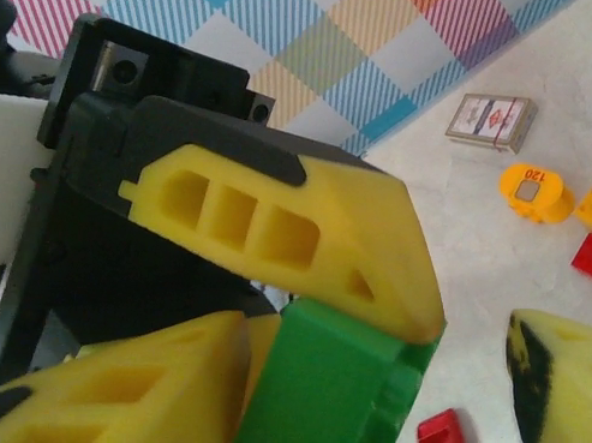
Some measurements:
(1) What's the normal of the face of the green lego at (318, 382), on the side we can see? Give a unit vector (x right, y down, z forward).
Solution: x=-0.45, y=0.06, z=-0.89
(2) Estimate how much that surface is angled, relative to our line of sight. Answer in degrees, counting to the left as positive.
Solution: 25
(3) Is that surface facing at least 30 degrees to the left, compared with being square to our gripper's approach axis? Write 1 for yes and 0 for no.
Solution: 0
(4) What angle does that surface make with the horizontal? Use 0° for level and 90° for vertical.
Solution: 36 degrees.
